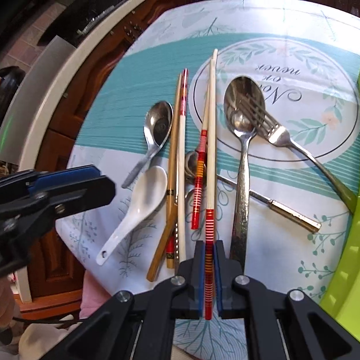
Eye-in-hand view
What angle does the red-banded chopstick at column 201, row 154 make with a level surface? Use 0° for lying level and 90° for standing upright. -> 6°
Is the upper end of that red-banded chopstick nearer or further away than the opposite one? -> Further away
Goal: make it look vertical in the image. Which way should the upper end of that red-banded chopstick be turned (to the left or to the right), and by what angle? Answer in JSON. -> {"turn": "left", "degrees": 6}
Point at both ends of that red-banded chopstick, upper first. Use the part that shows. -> column 209, row 79 and column 194, row 229
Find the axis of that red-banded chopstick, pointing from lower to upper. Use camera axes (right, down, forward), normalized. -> x=0.11, y=-0.94, z=0.31
